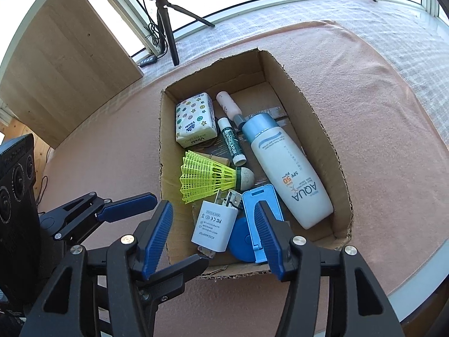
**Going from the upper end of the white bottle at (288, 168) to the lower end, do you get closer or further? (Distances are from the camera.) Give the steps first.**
Ends: lower (319, 221); upper (253, 116)
Axis, upper to lower (right, down, forward): x=0.37, y=0.80, z=-0.47
Result: closer

